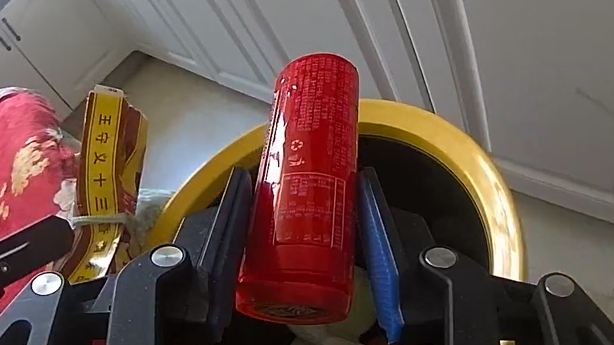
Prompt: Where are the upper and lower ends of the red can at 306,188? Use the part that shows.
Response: 319,52 and 292,323

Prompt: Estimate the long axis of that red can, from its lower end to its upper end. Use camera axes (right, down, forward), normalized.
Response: (0.09, -0.86, 0.50)

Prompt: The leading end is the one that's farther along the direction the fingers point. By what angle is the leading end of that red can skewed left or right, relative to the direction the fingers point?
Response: right by 6°

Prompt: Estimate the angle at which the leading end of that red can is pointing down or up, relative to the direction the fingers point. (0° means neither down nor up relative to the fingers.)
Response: up by 32°

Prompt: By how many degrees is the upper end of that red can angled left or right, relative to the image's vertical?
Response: right by 6°

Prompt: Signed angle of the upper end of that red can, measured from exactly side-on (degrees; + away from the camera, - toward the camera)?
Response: 31

